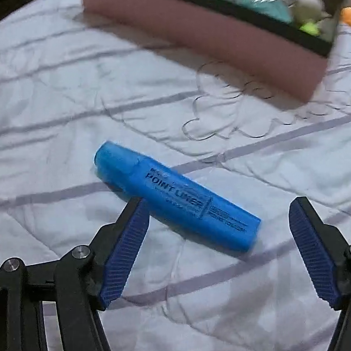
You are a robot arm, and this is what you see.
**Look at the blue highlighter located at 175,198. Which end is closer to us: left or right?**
the right end

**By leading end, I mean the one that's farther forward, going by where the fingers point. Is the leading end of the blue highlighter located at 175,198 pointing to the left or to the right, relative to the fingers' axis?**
to the left

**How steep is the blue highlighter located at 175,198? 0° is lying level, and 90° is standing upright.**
1 degree

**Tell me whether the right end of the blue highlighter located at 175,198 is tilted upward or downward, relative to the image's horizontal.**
downward

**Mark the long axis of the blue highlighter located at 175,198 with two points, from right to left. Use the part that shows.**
256,240 and 97,150

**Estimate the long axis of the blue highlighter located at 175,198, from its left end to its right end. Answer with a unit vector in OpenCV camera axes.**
x=0.85, y=0.47, z=-0.23

